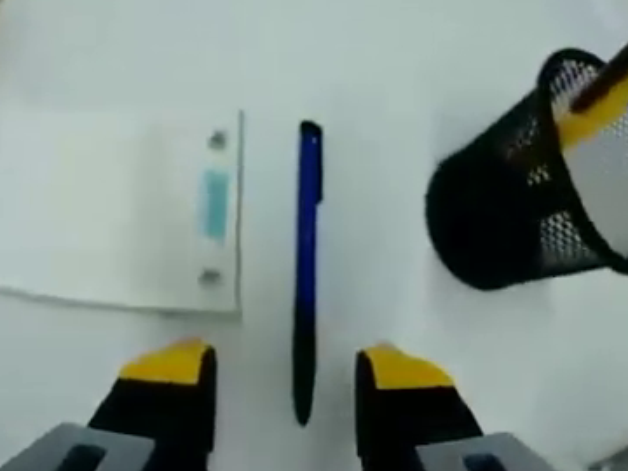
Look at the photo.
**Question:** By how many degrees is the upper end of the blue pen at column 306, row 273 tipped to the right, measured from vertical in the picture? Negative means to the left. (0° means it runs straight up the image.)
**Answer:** 2

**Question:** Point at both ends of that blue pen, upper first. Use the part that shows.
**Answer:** column 310, row 121 and column 300, row 424

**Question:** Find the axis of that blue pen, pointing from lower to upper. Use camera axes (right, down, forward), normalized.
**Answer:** [0.02, -0.98, 0.20]

